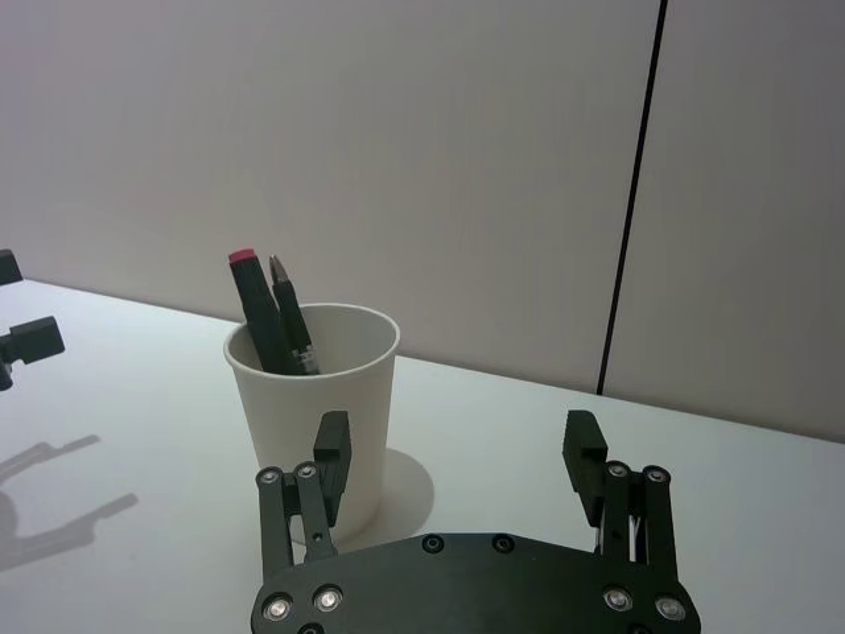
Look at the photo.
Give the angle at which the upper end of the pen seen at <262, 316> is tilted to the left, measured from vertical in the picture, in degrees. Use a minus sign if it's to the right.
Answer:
19
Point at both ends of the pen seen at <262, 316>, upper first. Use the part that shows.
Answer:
<240, 251> and <283, 380>
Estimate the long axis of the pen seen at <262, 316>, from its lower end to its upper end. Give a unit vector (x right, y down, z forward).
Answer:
x=-0.30, y=-0.95, z=-0.08
